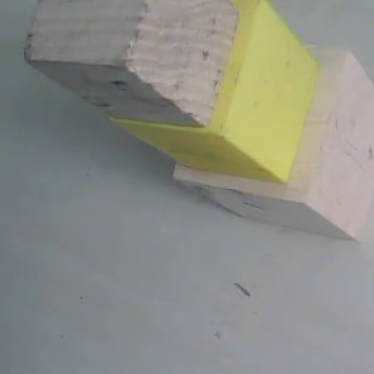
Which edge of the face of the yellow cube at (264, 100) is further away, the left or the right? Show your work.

Normal (right, down, forward): x=0.76, y=0.13, z=-0.63
Result: Right.

